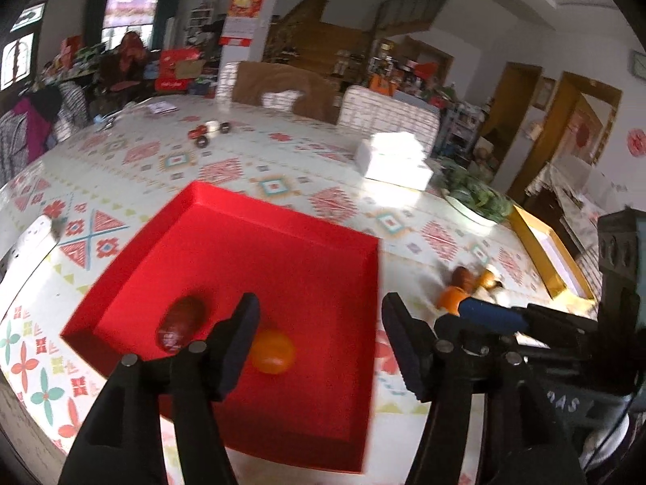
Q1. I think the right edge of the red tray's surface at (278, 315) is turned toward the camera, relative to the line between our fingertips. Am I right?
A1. no

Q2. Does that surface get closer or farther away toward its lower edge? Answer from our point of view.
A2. closer

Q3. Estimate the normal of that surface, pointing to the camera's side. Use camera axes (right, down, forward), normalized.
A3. (0.26, -0.71, -0.66)

